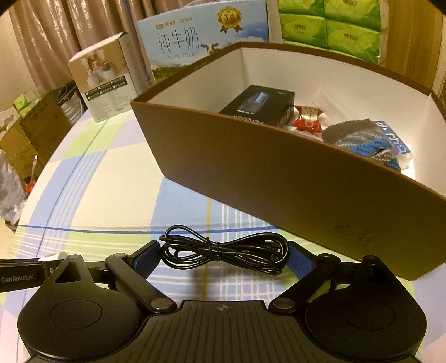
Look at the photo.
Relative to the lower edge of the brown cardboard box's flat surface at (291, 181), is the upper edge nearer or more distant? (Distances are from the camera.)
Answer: nearer
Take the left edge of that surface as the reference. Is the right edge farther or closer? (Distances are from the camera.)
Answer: closer
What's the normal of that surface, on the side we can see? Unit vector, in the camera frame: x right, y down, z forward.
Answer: x=-0.53, y=0.70, z=-0.49
